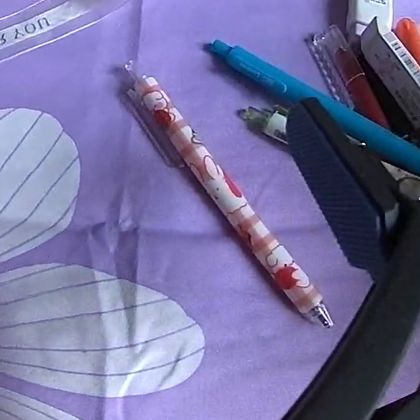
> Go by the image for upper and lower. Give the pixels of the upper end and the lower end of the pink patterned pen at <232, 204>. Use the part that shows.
<136, 73> and <329, 328>
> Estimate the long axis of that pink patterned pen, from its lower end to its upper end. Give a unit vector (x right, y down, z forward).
[-0.57, -0.82, 0.08]
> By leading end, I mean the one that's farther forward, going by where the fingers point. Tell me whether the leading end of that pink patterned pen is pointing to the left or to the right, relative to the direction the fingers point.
To the left
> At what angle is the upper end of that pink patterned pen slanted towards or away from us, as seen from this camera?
Away from us by 4 deg
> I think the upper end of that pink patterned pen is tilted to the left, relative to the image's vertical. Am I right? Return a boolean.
True
